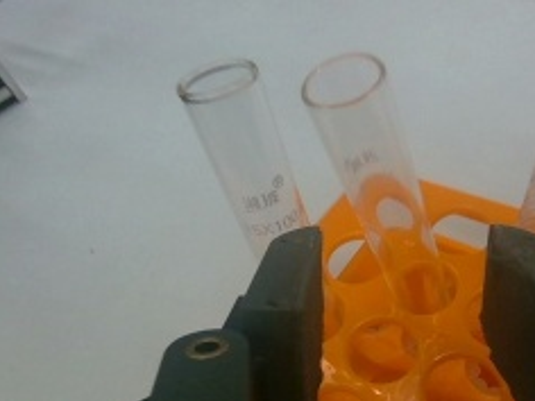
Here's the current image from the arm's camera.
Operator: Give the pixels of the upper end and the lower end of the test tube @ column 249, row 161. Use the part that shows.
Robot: column 212, row 64 and column 282, row 248
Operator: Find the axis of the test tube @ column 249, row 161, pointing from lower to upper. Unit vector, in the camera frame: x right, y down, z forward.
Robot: (-0.30, -0.82, -0.49)
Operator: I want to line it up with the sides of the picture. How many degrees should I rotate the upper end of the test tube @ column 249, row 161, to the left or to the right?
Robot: Turn it 21° right.
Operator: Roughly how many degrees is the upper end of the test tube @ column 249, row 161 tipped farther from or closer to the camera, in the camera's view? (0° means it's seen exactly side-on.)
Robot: 26° closer.
